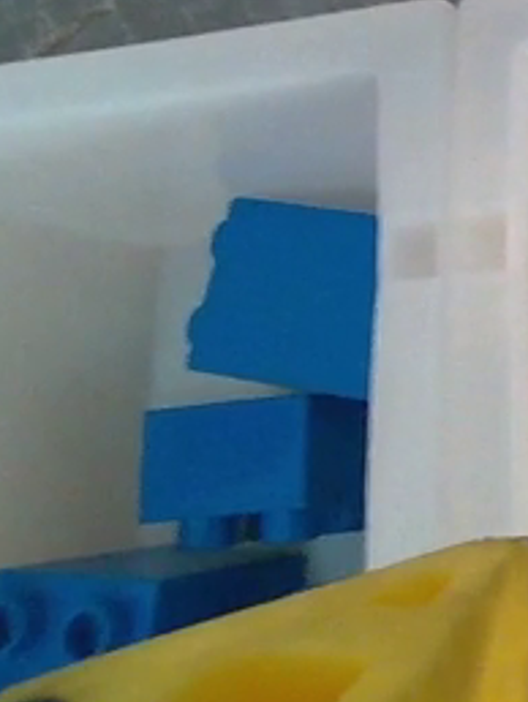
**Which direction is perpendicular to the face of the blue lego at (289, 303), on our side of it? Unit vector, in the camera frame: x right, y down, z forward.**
[-0.60, -0.10, -0.79]

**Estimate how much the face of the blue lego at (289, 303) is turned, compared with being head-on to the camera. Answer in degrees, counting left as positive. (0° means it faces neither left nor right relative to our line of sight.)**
36

